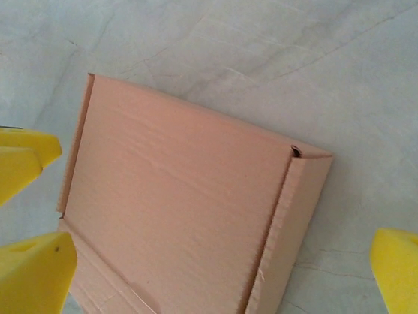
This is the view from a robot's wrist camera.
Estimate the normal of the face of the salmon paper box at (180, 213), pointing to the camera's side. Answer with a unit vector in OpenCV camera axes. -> [-0.58, 0.00, -0.81]
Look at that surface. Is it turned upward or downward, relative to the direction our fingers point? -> Up
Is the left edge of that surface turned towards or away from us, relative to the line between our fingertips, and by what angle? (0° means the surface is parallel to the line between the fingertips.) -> Away by 33°
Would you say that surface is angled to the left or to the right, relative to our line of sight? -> Left
